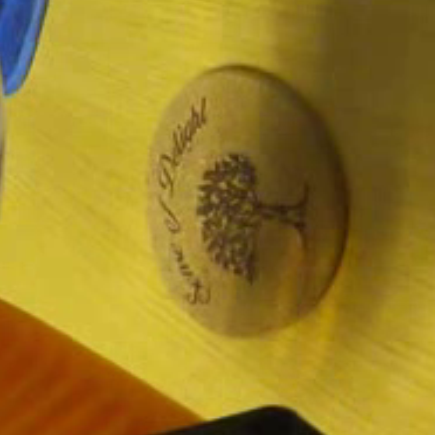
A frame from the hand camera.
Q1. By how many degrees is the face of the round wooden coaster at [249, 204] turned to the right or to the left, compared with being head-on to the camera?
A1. 50° left

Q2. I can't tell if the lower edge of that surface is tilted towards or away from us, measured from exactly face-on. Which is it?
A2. away

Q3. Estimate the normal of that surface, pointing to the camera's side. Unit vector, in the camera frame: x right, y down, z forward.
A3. x=-0.78, y=0.20, z=-0.59

